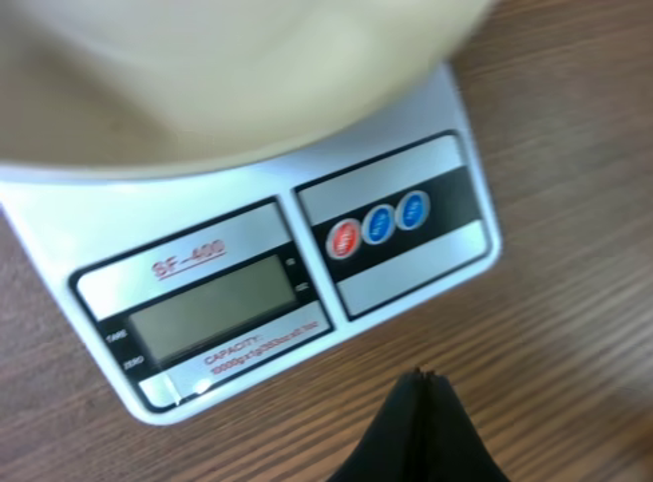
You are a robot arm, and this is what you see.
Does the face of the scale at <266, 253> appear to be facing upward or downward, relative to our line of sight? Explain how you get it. Normal (right, down, forward): [0.15, 0.15, -0.98]
Result: Downward
